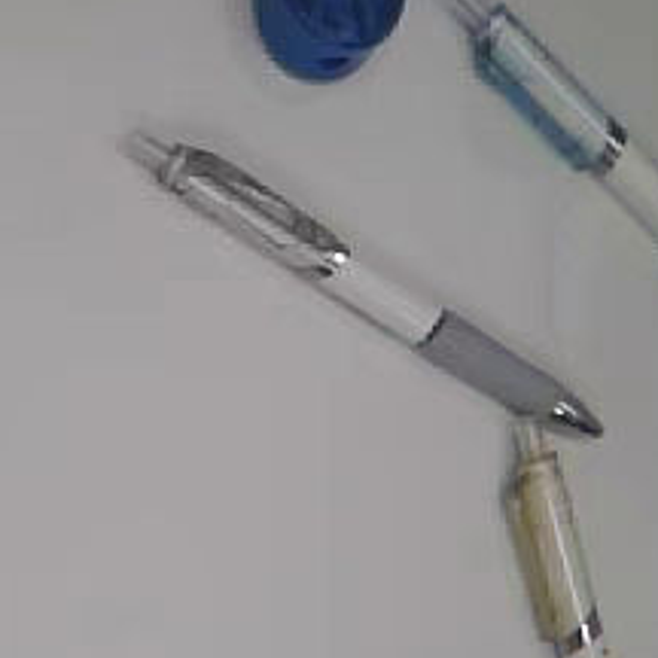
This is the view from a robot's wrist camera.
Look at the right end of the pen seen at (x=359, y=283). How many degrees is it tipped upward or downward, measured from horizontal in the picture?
downward by 33 degrees
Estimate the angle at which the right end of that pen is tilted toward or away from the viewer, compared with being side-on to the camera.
away from the viewer by 12 degrees
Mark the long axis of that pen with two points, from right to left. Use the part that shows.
(x=596, y=437) and (x=133, y=134)
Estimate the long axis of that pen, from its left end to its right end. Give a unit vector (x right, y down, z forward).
(0.81, 0.55, 0.20)
